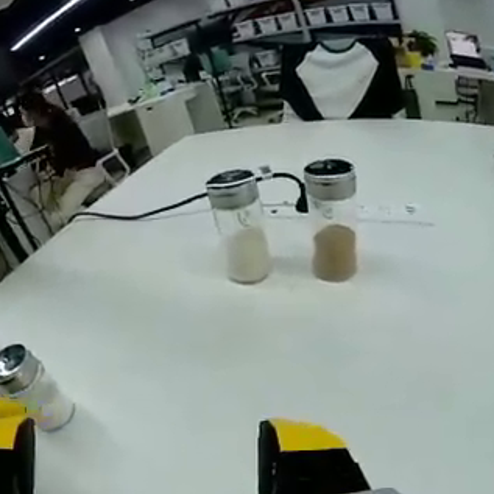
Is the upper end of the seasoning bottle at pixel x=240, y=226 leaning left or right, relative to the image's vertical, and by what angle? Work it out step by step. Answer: Ends: upper x=227, y=170; lower x=251, y=283
Result: left by 12°
